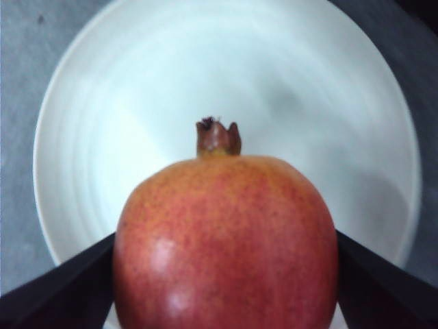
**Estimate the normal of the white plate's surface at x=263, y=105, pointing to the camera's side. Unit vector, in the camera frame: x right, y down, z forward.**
(-0.19, 0.07, -0.98)

